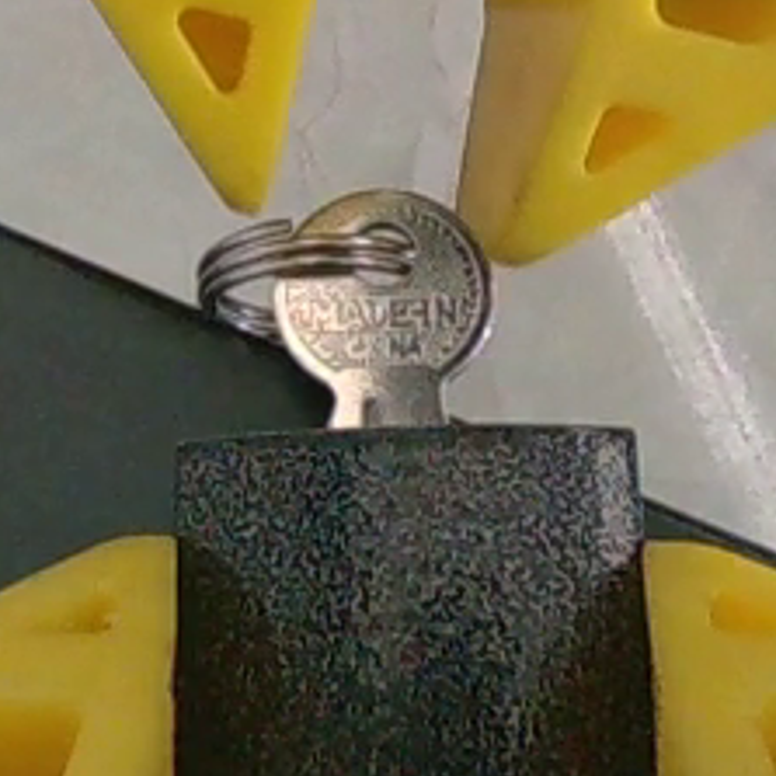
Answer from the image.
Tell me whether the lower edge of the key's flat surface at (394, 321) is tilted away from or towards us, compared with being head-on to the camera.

Towards.

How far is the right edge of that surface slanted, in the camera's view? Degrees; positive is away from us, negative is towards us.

3

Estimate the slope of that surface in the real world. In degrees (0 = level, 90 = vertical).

4°.

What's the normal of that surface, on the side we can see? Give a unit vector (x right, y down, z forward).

(0.04, -0.26, -0.96)

